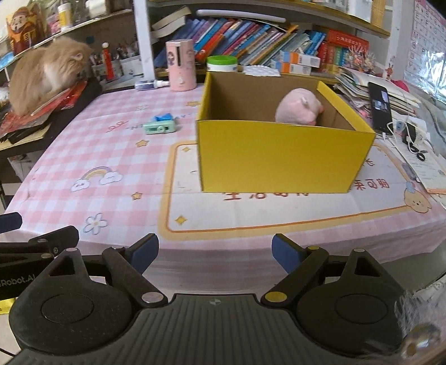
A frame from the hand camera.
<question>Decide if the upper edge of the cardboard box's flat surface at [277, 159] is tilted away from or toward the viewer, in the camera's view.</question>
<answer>Toward</answer>
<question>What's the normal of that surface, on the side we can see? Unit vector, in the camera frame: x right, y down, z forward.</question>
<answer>(0.00, 0.72, -0.69)</answer>
